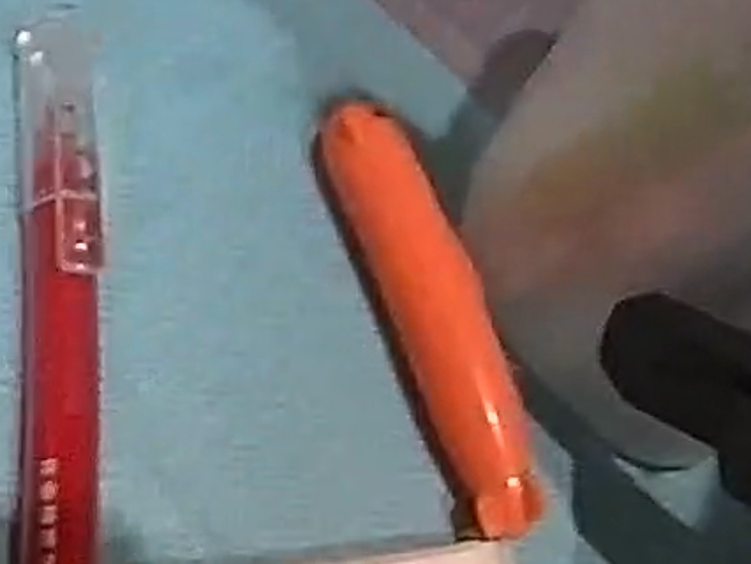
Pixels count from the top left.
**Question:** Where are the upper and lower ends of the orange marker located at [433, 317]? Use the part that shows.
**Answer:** [337, 98] and [511, 543]

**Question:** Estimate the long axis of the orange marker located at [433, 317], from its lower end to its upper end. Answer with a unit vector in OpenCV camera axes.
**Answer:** x=-0.38, y=-0.88, z=0.28

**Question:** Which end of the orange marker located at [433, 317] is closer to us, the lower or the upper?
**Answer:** Lower

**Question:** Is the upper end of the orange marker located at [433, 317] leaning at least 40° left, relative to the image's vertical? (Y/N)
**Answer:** N

